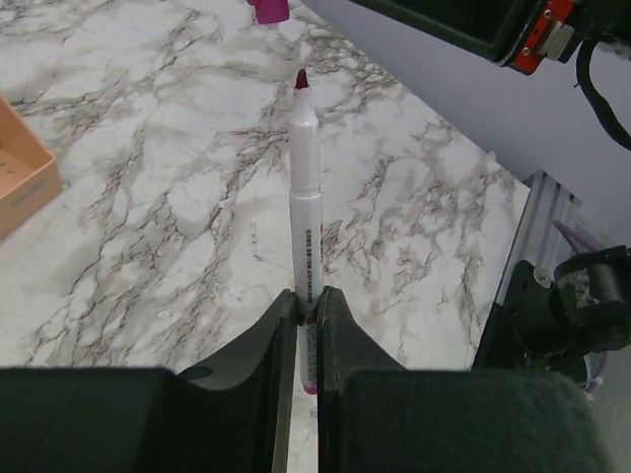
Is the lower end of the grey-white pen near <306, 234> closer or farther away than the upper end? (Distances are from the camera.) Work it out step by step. Ends: lower <309, 394>; upper <303, 69>
Axis, upper to lower (right, down, forward): [0.00, 0.86, 0.51]
Result: Farther away.
